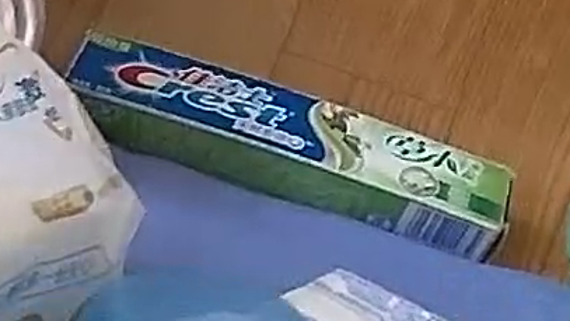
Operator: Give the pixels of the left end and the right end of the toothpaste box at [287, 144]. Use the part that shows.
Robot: [66, 74] and [507, 223]
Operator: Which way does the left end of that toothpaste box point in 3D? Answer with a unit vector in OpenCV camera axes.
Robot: (-0.94, -0.33, 0.00)
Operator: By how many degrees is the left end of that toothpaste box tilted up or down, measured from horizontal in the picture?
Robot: 19 deg up
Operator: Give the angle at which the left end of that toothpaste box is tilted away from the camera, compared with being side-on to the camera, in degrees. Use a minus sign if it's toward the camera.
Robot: 0
